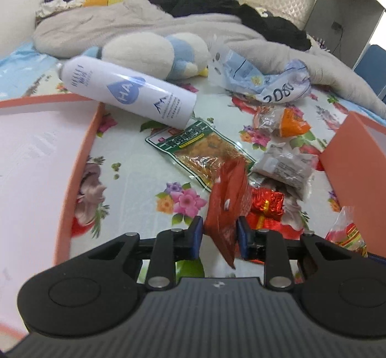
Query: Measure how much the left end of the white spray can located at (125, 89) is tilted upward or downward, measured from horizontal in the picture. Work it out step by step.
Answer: Ends: left (60, 68); right (191, 114)
Result: 19° upward
